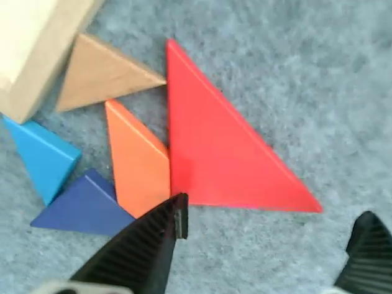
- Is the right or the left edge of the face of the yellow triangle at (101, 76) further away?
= left
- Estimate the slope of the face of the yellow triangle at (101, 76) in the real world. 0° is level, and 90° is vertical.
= 2°
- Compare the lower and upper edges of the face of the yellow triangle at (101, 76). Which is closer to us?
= upper
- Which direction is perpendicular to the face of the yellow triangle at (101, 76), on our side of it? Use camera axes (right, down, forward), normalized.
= [-0.10, 0.45, -0.89]
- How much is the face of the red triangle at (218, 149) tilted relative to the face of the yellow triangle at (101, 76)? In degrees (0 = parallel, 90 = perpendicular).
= 2°
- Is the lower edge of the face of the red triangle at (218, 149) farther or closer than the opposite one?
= farther
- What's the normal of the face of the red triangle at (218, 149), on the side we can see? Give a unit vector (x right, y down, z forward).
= [-0.09, 0.42, -0.90]
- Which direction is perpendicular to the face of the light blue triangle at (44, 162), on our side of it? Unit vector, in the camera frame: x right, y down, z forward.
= [-0.10, 0.40, -0.91]
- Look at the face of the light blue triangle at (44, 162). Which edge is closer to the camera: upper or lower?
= upper
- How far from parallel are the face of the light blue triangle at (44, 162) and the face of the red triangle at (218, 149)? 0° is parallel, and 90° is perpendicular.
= 1°
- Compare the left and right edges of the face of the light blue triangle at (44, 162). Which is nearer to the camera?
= right
